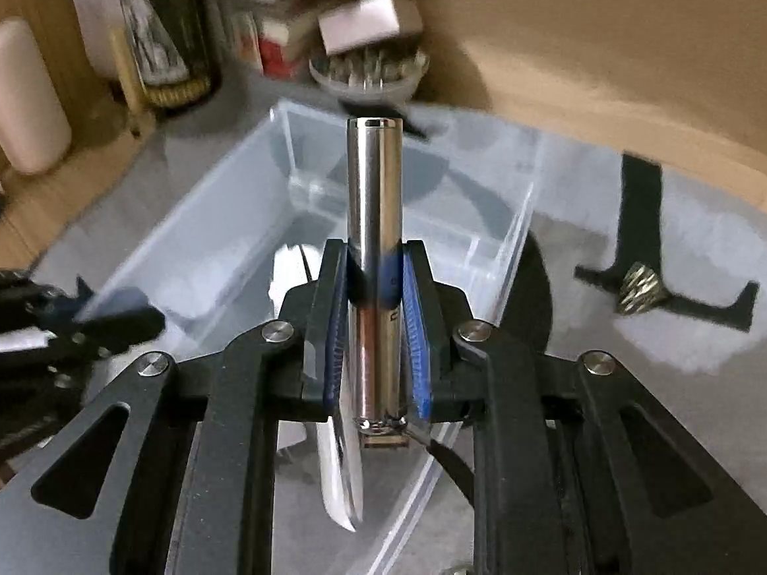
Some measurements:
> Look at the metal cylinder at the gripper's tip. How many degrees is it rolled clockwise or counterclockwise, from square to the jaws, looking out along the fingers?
1 deg counterclockwise.
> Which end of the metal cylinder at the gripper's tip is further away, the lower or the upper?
Lower.
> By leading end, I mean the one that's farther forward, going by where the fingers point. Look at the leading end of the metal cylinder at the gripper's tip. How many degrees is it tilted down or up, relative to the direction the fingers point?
73 deg up.
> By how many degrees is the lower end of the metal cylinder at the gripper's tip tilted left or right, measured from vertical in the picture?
0 deg.
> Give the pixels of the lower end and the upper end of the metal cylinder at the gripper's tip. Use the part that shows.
(376, 433) and (374, 117)
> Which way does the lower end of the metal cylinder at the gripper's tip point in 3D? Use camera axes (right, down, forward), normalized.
(0.00, 0.96, 0.28)
